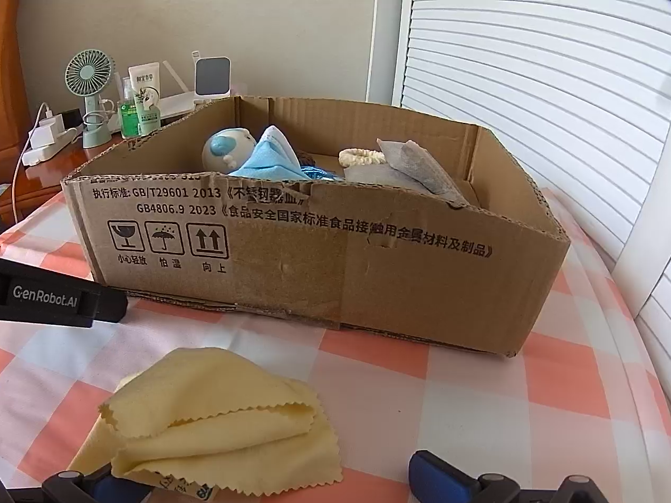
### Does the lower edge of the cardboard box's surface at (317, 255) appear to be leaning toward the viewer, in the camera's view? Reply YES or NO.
NO

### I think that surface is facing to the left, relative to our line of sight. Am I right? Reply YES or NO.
YES

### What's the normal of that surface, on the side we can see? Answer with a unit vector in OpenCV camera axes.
[-0.16, 0.52, -0.84]

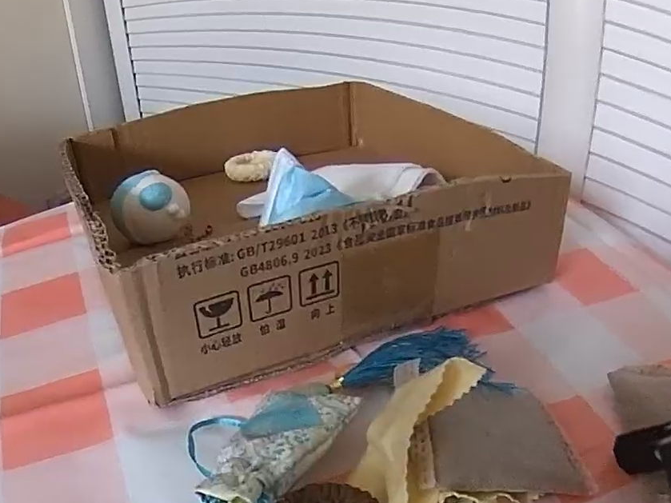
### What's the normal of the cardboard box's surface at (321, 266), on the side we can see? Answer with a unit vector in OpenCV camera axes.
[0.48, 0.43, -0.76]

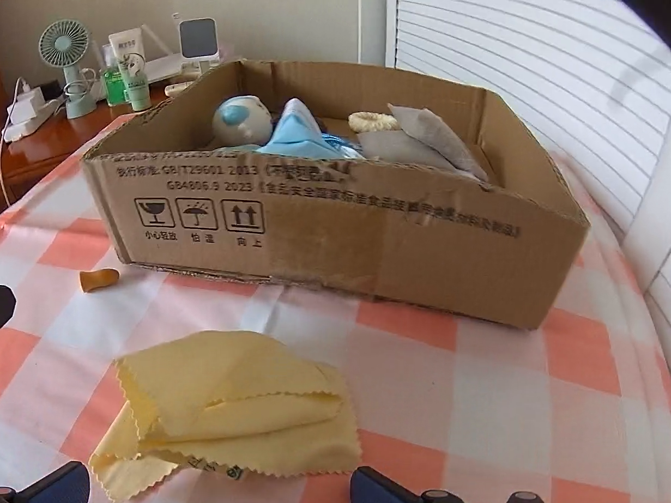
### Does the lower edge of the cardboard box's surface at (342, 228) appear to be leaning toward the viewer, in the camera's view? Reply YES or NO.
NO

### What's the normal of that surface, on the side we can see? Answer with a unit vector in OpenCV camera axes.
[-0.14, 0.61, -0.78]

